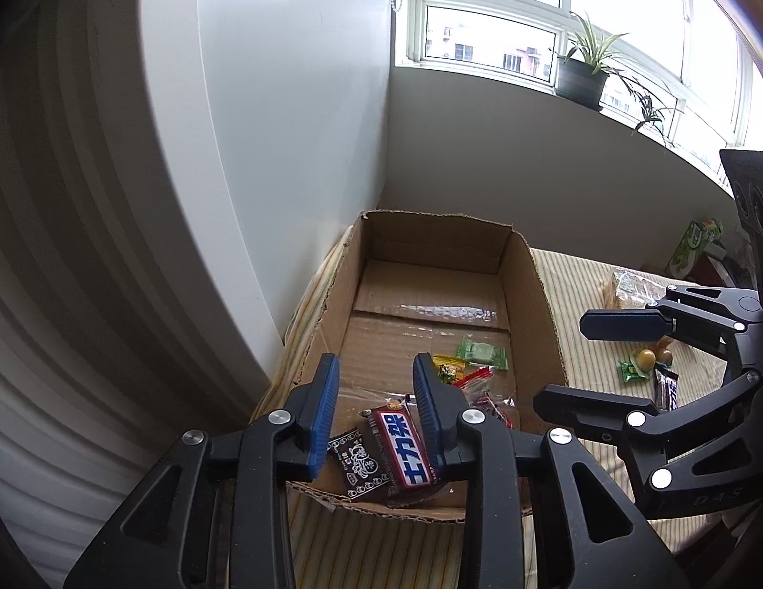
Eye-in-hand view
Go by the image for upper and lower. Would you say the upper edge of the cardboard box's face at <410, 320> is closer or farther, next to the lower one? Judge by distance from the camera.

Farther

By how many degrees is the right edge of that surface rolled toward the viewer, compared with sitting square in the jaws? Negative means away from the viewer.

0

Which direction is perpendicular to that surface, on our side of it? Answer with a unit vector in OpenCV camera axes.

x=0.03, y=-0.67, z=-0.74

